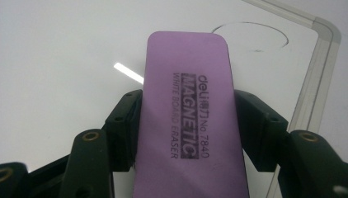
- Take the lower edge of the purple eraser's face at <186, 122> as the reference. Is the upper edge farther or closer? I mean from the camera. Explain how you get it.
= Normal (right, down, forward): [0.00, -0.43, -0.90]
Result: Farther.
